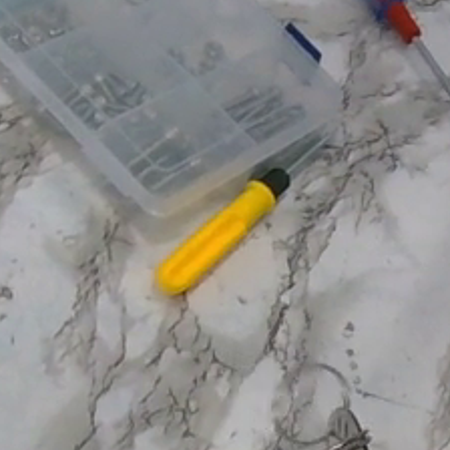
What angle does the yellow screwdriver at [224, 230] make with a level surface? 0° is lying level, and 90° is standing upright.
0°.
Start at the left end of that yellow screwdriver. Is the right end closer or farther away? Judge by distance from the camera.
Farther away.
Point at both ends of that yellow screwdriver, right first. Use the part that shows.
[285, 171] and [162, 291]
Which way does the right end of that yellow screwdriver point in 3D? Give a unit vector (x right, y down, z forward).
x=0.61, y=-0.59, z=0.53
